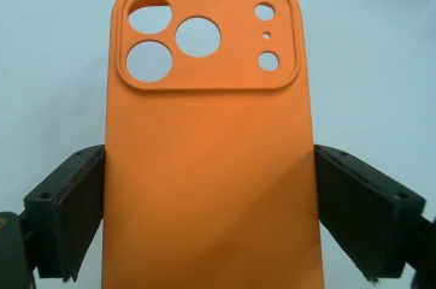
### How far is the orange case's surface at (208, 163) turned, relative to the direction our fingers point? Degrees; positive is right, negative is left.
0

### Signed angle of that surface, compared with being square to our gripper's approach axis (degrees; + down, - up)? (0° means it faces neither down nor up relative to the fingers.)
-25

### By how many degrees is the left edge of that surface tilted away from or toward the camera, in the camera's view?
Toward by 6°.

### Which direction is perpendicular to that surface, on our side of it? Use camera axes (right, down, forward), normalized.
[0.14, -0.13, -0.98]

